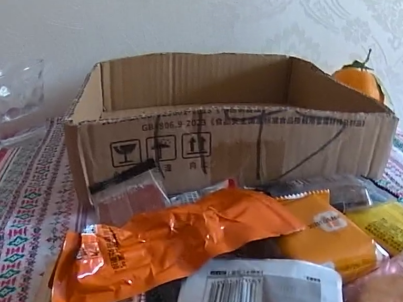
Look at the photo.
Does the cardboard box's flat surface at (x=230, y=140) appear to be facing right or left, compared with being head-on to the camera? right
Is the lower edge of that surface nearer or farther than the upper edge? farther
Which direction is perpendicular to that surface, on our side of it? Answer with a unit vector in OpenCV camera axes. [0.17, 0.39, -0.91]
